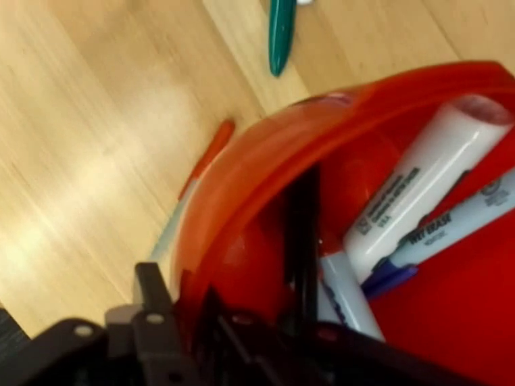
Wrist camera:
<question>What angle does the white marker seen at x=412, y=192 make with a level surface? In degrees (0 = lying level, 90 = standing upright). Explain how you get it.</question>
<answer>Ends: upper x=490, y=99; lower x=345, y=272
Axis, lower to upper (right, down, forward): [0.39, -0.76, -0.52]
Up: [0.09, 0.37, -0.92]
Result: 14°.</answer>
